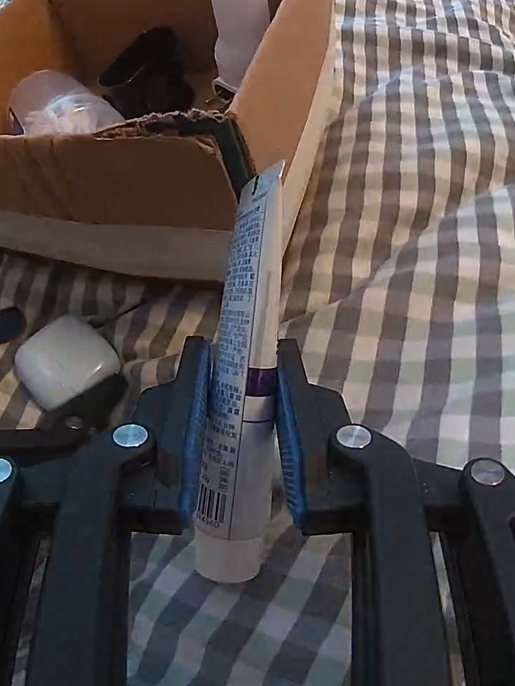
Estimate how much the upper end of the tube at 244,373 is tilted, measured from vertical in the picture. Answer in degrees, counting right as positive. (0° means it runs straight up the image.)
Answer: 4
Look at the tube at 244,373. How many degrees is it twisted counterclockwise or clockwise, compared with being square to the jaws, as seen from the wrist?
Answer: clockwise by 5°
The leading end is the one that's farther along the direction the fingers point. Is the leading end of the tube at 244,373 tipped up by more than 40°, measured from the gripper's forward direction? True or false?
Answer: true
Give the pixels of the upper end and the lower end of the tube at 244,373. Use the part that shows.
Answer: 259,161 and 227,582
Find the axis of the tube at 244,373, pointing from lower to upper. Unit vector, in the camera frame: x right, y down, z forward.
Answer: [0.07, -1.00, 0.04]
